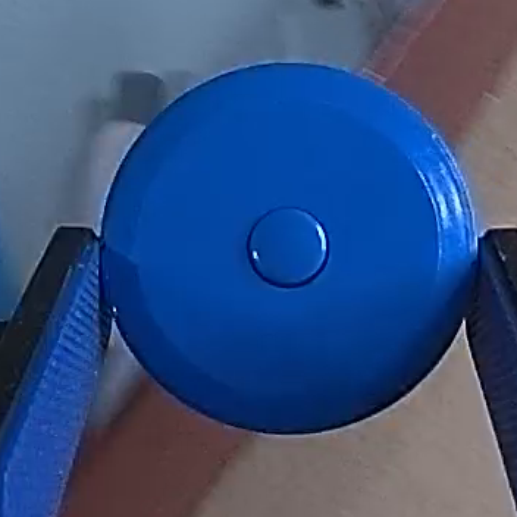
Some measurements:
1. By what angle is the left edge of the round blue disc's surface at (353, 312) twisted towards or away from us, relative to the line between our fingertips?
4 degrees away.
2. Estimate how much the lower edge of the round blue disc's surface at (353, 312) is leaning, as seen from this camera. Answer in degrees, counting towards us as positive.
-6
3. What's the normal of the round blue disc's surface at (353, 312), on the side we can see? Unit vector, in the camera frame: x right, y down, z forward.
x=-0.10, y=0.05, z=-0.99
